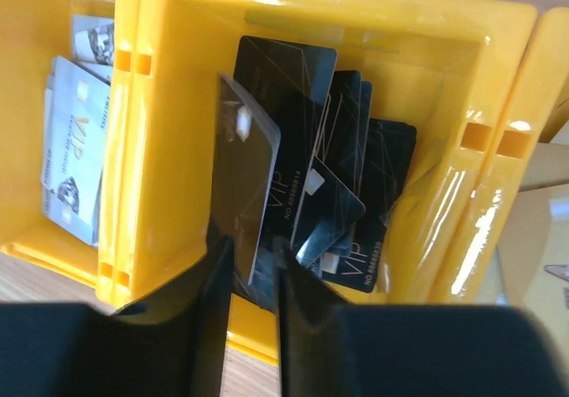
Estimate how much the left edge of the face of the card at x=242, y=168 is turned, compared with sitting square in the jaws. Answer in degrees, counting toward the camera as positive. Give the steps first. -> Normal (right, down, forward): x=-0.59, y=0.23, z=-0.77
Line between the fingertips: x=1.00, y=0.00, z=0.04
Result: -38
